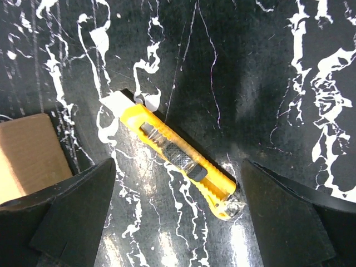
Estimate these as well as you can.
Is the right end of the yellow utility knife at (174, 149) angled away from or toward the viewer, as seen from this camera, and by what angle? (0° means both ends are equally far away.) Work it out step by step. Ends: right (242, 208); left (107, 91)
Axis, left to right (right, down, forward): x=0.75, y=0.66, z=0.08
Result: 8 degrees away
